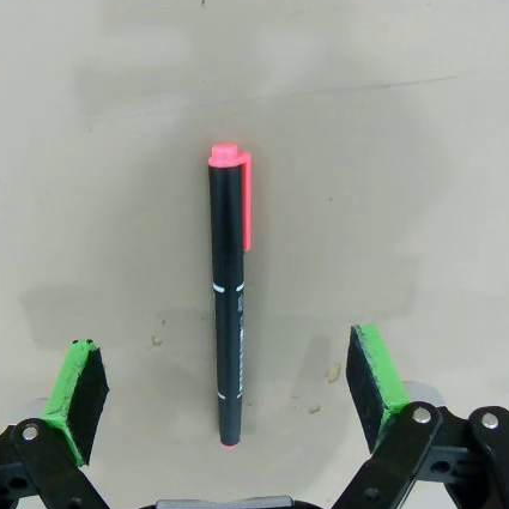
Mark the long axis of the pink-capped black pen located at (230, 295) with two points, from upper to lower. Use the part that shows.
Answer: (229, 144) and (230, 446)
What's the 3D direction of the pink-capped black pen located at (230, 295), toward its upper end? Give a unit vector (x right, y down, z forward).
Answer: x=0.02, y=-0.90, z=-0.44
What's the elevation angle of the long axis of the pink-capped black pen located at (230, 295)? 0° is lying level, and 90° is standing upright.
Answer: 0°
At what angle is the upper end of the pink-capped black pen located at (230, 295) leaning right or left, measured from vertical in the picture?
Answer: 0°
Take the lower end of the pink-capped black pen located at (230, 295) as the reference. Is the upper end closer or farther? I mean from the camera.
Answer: Closer
